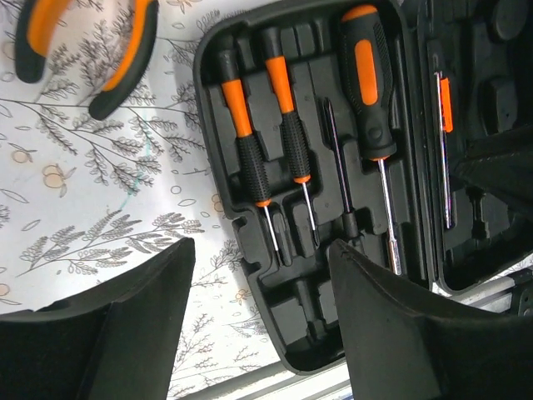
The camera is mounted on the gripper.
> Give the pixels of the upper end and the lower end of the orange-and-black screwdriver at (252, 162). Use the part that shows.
(221, 50) and (280, 264)
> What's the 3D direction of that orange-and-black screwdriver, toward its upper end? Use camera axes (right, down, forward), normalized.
x=-0.24, y=-0.91, z=-0.34
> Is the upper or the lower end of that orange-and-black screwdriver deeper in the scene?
lower
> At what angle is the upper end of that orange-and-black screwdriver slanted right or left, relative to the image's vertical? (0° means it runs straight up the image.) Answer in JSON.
{"direction": "left", "degrees": 15}
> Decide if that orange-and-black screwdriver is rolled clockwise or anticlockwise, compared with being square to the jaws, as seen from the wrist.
anticlockwise
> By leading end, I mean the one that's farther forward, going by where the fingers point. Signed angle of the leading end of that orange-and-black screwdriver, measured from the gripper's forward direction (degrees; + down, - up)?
-61
